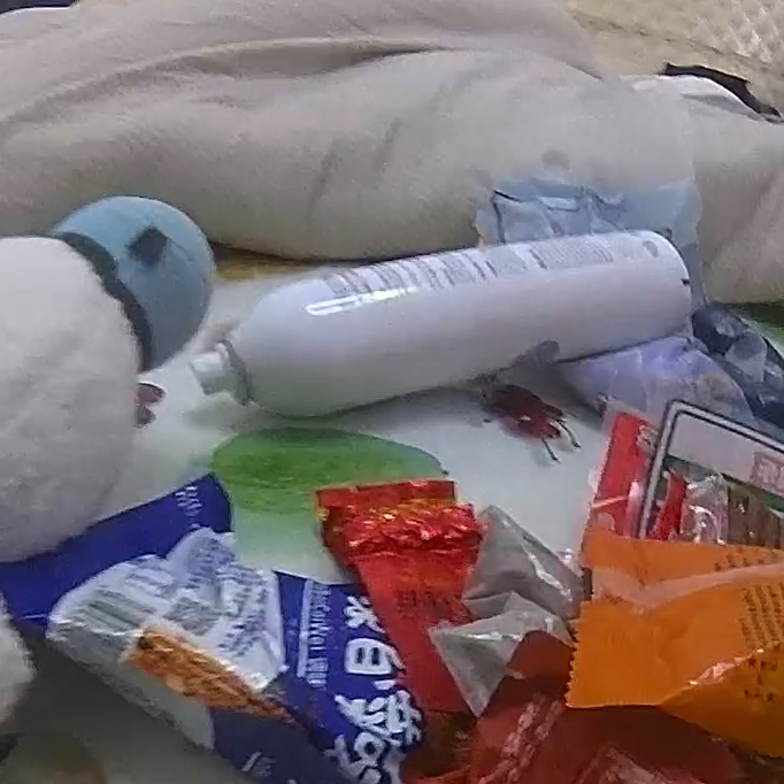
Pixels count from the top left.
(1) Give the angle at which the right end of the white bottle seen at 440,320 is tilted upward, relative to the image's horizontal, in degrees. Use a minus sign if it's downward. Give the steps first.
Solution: Ends: right 689,280; left 195,382
Result: 12
